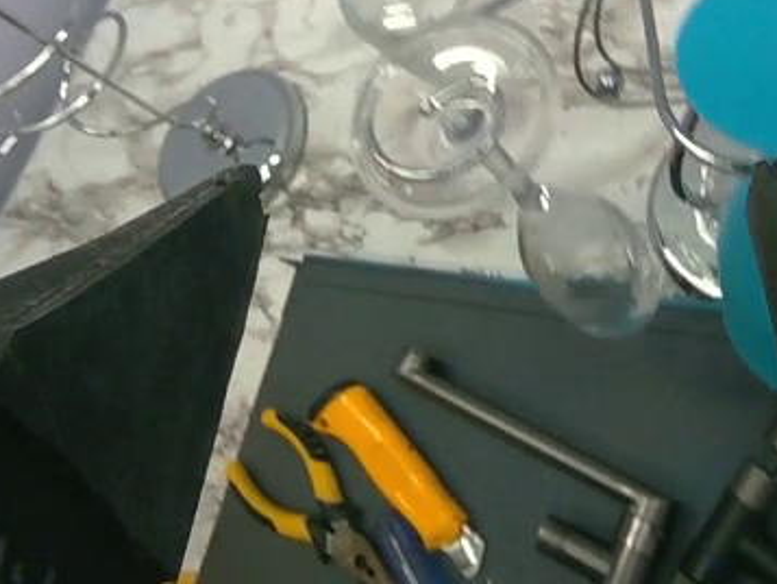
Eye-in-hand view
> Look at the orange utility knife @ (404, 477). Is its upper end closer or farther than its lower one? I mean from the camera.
farther
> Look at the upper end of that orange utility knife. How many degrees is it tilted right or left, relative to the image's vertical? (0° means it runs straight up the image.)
left by 39 degrees
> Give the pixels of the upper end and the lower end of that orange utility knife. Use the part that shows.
(332, 388) and (480, 571)
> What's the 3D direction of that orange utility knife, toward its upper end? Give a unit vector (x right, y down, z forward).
(-0.61, -0.64, 0.47)
